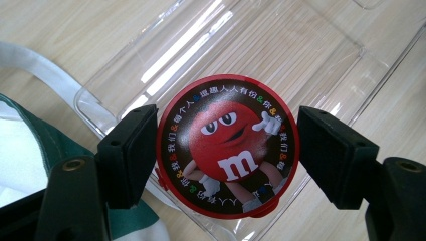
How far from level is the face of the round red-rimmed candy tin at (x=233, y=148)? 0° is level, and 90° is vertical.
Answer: 7 degrees.
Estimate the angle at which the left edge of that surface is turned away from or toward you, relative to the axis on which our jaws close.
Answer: Away from me by 1 degree.
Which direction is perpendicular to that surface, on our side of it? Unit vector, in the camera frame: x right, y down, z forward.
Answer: [-0.01, -0.05, -1.00]
